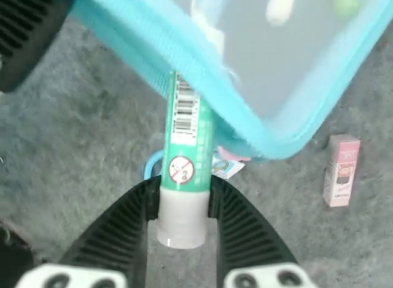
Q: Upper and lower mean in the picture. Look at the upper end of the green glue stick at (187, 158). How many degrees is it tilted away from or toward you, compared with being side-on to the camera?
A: 3 degrees toward
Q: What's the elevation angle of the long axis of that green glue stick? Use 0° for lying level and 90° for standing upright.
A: 21 degrees
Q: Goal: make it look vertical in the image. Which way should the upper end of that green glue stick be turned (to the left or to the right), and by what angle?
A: Turn it 2 degrees left
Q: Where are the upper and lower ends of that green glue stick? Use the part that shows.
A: (189, 72) and (184, 248)
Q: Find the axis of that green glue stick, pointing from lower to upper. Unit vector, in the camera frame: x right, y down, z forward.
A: [0.03, -1.00, 0.00]
